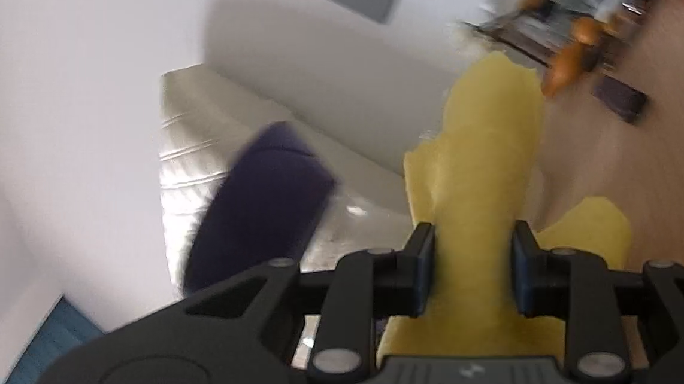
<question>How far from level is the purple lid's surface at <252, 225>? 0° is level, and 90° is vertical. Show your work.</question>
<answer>Normal (right, down, forward): [0.18, -0.02, -0.98]
Up: [-0.89, -0.45, 0.03]
Result: 80°</answer>
